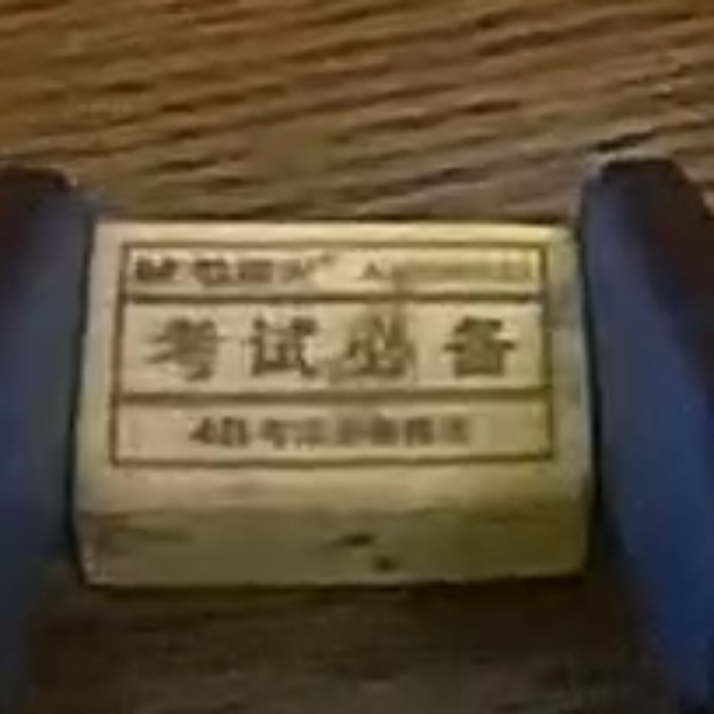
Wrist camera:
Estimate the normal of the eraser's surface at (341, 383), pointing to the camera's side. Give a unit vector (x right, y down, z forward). x=0.04, y=-0.45, z=-0.89
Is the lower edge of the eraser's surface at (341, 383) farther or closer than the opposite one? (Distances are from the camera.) closer
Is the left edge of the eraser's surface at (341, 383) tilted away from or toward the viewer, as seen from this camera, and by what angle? toward by 2 degrees
